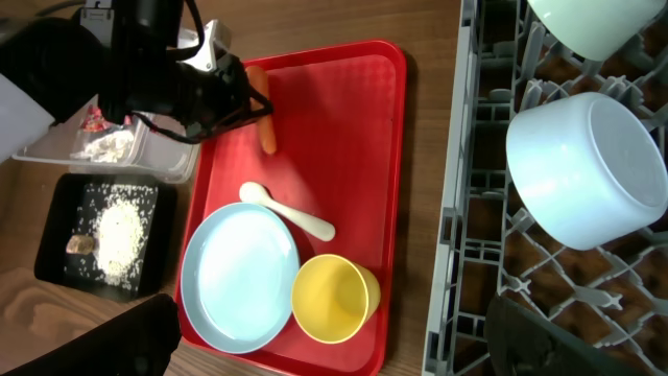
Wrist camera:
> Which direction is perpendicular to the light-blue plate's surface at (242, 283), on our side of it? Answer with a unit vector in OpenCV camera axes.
[-0.39, -0.20, -0.90]
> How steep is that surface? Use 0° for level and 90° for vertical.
1 deg
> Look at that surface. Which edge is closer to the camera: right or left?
the right edge
